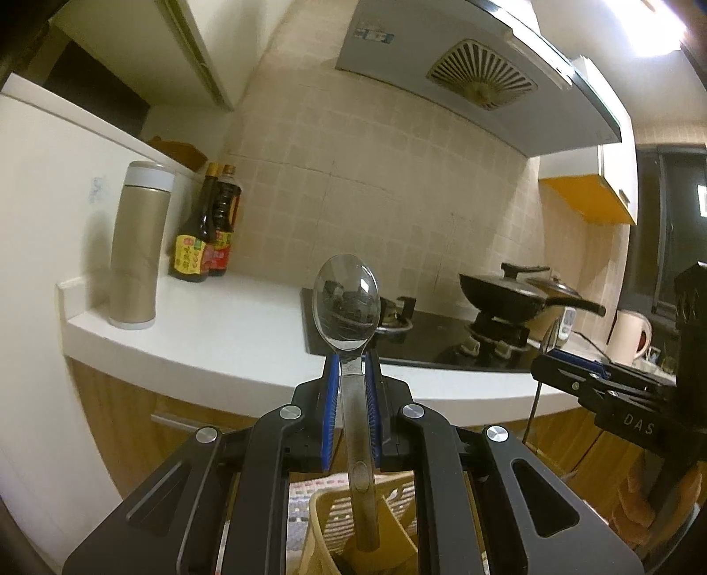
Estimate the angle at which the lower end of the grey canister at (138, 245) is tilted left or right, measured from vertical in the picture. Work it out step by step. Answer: Ends: lower (135, 329); upper (154, 162)
Result: 6 degrees left.
